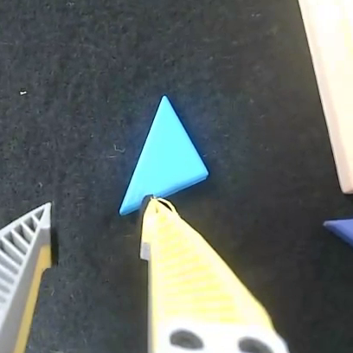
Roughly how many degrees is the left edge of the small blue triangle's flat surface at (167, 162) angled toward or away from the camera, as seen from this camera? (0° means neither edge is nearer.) 2° away from the camera
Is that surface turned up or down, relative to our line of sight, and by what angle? 12° up
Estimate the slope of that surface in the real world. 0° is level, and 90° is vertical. 1°
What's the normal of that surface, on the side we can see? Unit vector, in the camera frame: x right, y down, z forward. [-0.01, -0.17, -0.99]
